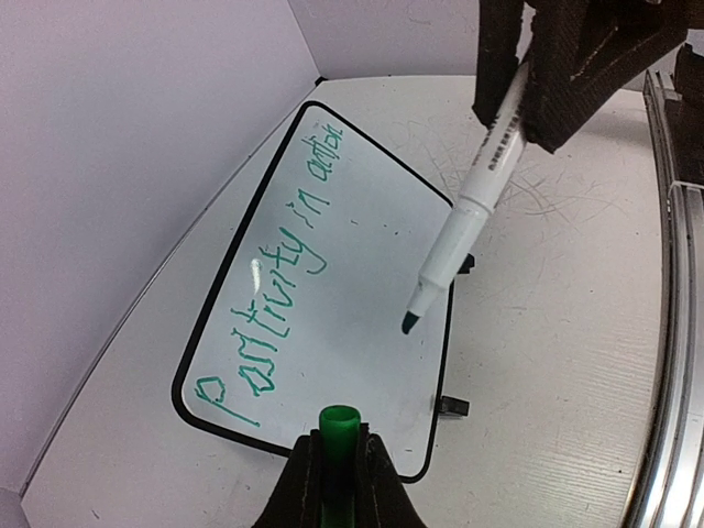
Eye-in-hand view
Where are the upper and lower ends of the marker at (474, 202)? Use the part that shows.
(533, 66) and (406, 333)
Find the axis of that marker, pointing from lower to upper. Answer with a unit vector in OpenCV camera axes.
(0.44, -0.88, -0.16)
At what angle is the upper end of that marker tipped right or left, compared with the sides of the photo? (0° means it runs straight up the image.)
25 deg right
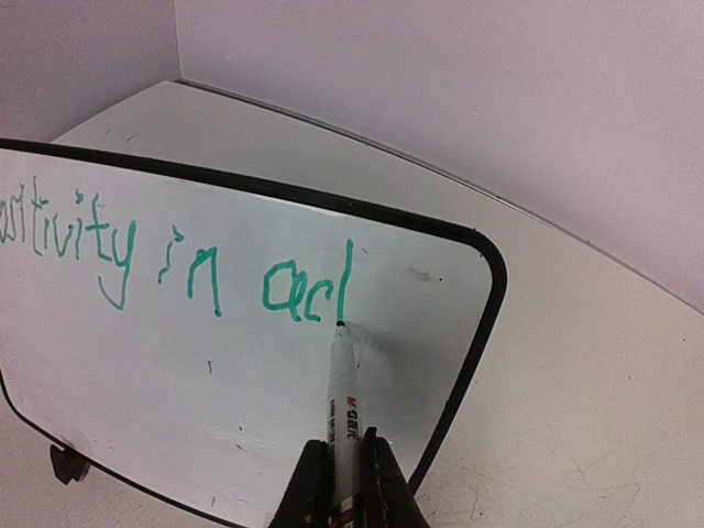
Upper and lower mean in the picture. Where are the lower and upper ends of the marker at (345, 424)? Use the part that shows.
(349, 527) and (341, 321)
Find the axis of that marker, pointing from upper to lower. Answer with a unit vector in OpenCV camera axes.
(0.04, 0.35, -0.93)
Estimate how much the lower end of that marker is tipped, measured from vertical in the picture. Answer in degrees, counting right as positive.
2
